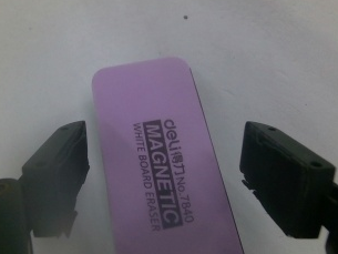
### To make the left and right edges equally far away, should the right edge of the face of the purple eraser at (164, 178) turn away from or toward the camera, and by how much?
Turn it toward the camera by 4°.

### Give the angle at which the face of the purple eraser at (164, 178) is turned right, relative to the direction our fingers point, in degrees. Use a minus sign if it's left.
-2

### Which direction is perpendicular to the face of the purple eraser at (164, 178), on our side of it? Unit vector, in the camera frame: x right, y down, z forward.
[0.08, -0.19, -0.98]

